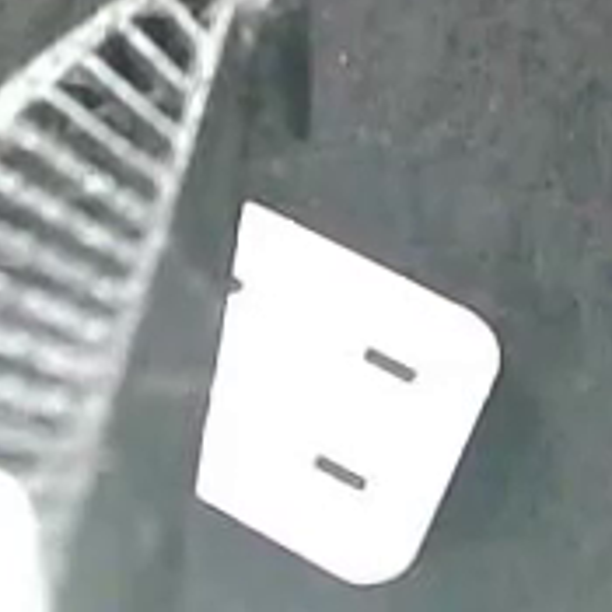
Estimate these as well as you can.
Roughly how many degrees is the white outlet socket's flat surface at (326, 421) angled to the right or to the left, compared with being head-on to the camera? 5° left
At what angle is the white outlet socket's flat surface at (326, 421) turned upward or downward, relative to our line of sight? 1° up
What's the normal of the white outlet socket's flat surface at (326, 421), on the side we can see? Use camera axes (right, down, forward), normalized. (-0.10, -0.08, -0.99)
